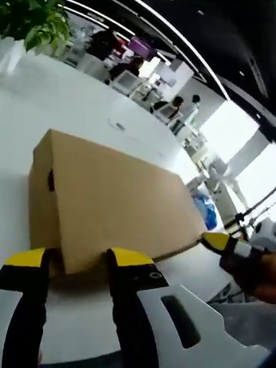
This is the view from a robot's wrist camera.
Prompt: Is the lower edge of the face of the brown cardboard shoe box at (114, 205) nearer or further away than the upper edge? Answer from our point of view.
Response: Nearer.

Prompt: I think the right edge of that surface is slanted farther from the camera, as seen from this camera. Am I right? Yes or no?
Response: Yes.

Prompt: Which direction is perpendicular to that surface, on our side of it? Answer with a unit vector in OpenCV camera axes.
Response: x=0.68, y=-0.52, z=-0.51

